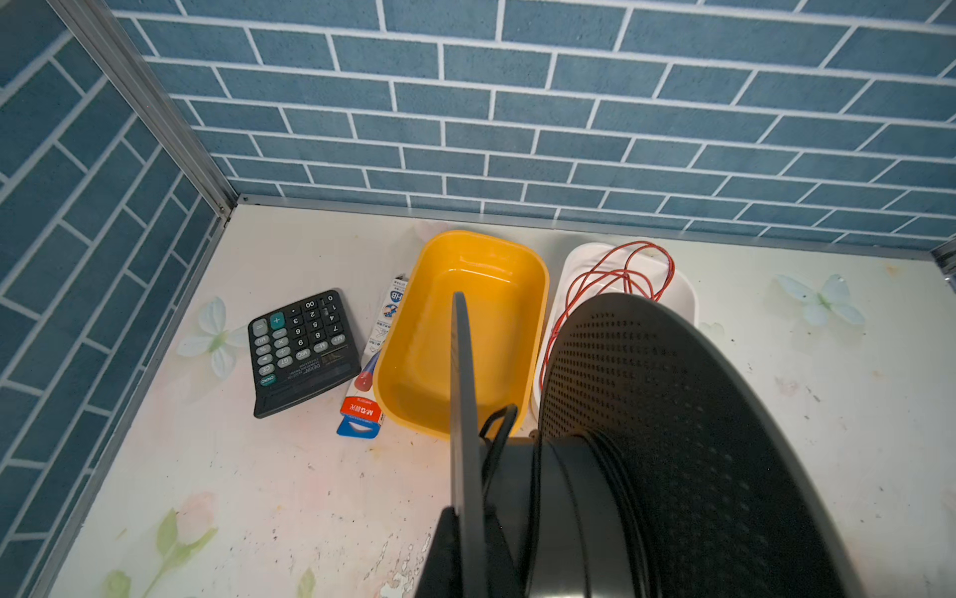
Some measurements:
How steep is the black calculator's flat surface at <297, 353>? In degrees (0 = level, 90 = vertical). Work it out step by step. Normal (right, down, forward): x=0.00, y=-0.62, z=-0.78
Up: x=0.06, y=-0.52, z=-0.85
Result: 8 deg
